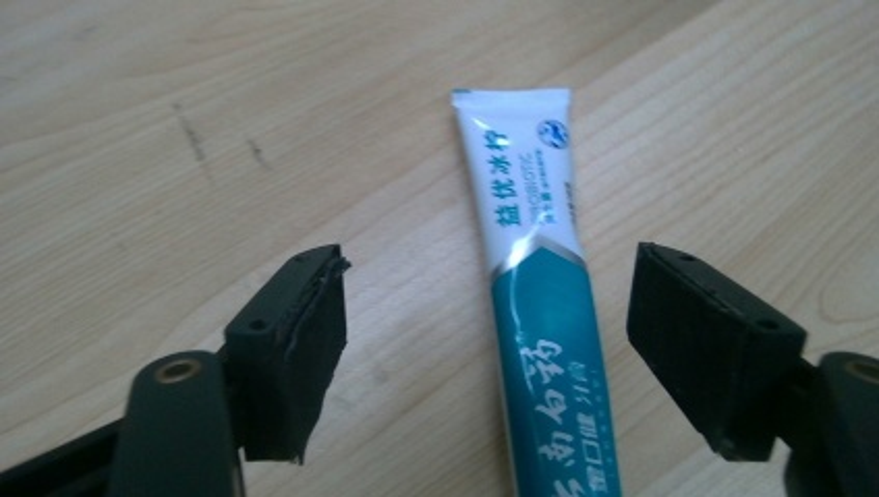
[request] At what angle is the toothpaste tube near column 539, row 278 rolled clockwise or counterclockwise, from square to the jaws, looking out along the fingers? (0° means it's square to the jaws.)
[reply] 7 degrees CCW
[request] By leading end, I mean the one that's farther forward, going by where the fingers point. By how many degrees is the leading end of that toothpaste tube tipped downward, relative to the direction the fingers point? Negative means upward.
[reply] -54
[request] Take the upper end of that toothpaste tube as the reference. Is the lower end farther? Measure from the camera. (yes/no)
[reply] no
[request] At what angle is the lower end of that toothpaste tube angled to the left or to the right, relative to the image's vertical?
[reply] 10 degrees right
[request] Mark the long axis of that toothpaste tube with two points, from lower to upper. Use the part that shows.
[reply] column 577, row 496 and column 503, row 79
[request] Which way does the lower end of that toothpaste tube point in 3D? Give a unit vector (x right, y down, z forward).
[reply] [0.10, 0.94, -0.32]
